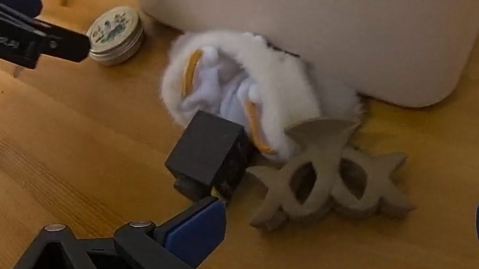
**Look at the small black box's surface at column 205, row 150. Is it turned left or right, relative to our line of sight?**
left

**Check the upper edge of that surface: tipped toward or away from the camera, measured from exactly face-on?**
away

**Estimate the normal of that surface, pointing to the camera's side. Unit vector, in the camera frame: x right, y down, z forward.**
x=-0.24, y=-0.54, z=-0.81

